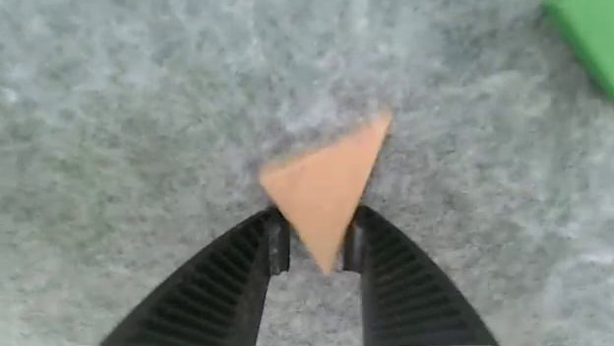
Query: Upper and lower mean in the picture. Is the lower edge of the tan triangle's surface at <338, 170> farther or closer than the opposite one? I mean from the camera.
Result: farther
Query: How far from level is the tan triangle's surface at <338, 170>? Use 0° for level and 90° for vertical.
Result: 19°
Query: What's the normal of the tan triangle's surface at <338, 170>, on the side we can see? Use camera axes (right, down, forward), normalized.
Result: [0.05, 0.15, -0.99]
